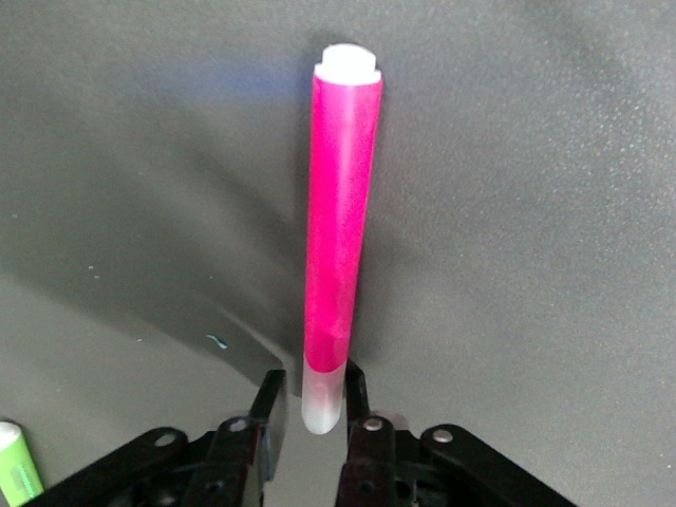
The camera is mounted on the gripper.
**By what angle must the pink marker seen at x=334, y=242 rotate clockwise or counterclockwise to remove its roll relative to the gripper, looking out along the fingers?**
turn it 6 degrees CCW

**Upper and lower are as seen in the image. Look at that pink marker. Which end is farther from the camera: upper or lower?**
lower

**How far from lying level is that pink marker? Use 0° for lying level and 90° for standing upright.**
1 degree

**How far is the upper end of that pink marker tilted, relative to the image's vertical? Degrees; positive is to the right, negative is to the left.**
4

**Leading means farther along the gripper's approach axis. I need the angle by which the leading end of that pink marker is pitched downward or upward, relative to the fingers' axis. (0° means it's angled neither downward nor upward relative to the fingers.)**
60 degrees down

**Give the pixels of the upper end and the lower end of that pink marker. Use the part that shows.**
x=347, y=44 and x=321, y=433

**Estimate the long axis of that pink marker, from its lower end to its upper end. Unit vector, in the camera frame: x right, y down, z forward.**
(0.06, -0.82, -0.56)

